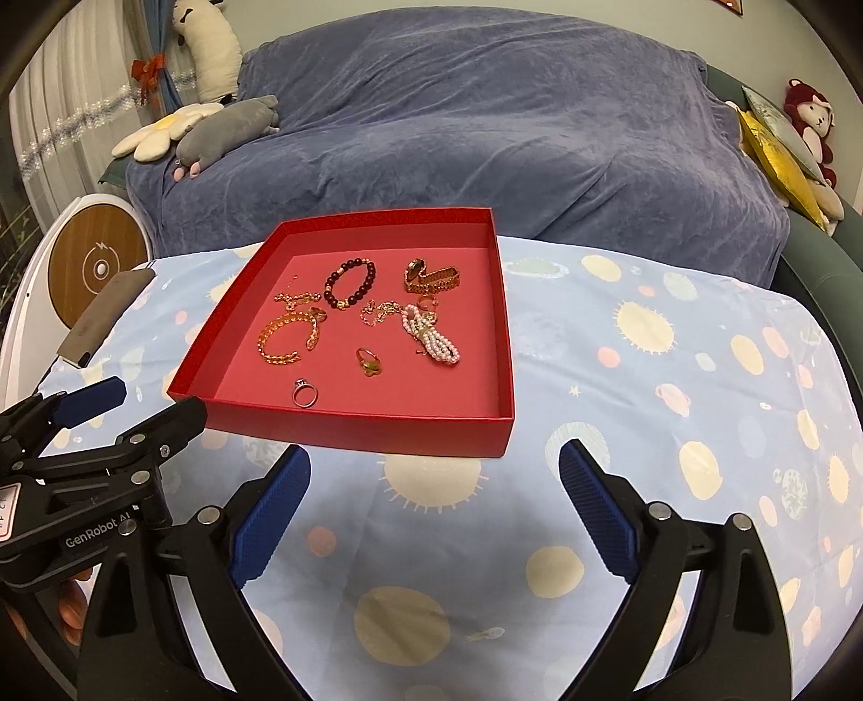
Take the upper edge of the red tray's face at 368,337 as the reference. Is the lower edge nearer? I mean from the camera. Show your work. Normal (right, down, forward): [-0.06, -0.64, -0.76]
Result: yes
